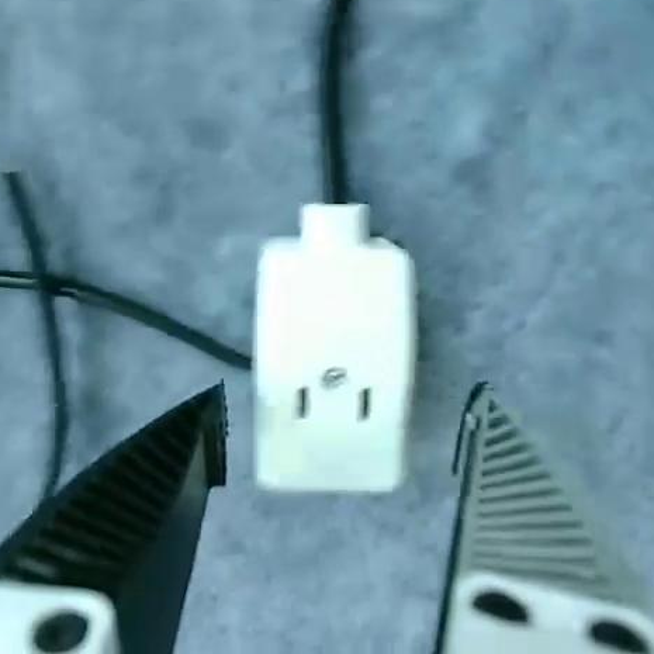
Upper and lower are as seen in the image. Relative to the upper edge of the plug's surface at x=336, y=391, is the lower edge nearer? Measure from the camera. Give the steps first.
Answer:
Normal (right, down, forward): [0.07, 0.19, -0.98]
Result: no
